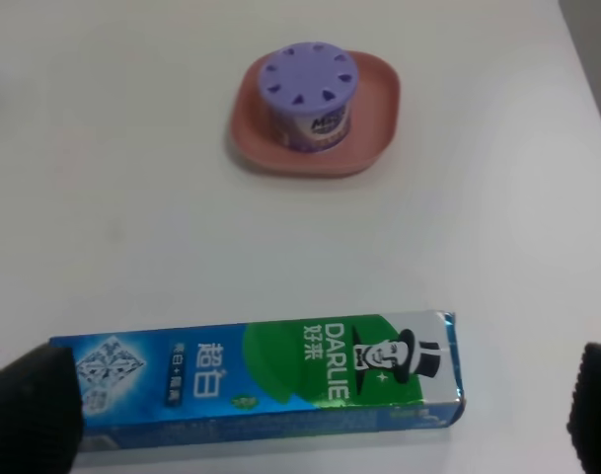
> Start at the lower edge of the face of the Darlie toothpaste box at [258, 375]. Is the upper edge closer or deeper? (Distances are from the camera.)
Deeper.
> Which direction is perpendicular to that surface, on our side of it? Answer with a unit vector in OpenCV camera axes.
x=-0.06, y=-0.57, z=-0.82
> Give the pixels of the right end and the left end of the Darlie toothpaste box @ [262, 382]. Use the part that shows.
[460, 368] and [48, 398]
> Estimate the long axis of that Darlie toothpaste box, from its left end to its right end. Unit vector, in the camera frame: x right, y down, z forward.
x=1.00, y=-0.07, z=-0.03
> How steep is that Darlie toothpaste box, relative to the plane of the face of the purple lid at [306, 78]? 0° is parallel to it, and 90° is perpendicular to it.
1 deg.
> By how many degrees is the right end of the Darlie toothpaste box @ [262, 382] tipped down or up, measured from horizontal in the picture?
Up by 4 deg.
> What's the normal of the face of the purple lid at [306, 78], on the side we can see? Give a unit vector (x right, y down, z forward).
x=-0.05, y=-0.53, z=-0.84
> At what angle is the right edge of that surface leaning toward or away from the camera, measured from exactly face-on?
Toward by 3 deg.
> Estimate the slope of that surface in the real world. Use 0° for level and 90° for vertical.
4 deg.
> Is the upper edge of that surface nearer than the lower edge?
No.
